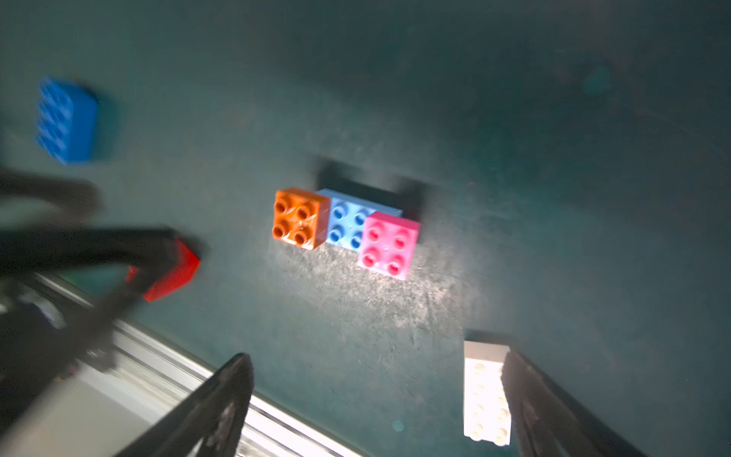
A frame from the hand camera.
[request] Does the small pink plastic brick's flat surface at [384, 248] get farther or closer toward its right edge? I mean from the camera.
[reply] closer
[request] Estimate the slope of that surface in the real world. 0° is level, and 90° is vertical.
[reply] 4 degrees
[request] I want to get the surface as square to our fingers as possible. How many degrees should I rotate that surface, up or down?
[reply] turn it 17 degrees down
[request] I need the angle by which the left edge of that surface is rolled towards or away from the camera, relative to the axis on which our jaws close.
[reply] 16 degrees away
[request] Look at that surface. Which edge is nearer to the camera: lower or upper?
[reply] upper
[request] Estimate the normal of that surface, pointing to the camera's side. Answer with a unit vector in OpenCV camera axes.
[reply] x=-0.29, y=0.16, z=-0.94
